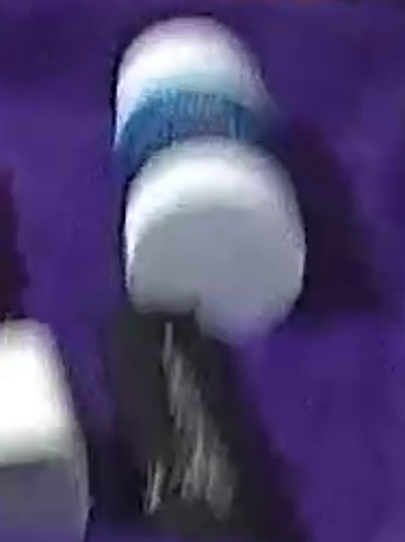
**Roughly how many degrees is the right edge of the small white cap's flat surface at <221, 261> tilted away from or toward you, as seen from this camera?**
away from me by 5 degrees

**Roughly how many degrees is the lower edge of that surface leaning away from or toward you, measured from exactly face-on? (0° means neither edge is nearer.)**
away from me by 30 degrees

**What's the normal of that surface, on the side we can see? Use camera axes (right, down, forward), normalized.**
(0.06, 0.51, -0.86)

